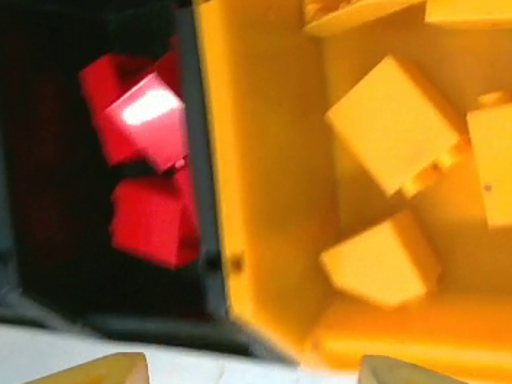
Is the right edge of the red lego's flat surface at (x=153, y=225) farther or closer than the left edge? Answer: closer
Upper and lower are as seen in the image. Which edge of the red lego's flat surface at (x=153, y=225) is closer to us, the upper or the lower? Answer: upper
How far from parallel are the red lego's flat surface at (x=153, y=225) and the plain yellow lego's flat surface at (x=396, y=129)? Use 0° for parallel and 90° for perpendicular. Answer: 2°
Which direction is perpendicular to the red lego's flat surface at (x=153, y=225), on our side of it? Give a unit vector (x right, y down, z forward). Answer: [-0.49, 0.14, -0.86]
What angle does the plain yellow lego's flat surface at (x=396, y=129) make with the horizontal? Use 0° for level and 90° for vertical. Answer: 1°
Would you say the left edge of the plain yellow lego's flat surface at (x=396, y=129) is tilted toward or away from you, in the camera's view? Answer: away
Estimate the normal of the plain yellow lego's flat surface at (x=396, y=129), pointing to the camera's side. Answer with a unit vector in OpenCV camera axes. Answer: [-0.50, 0.12, -0.86]
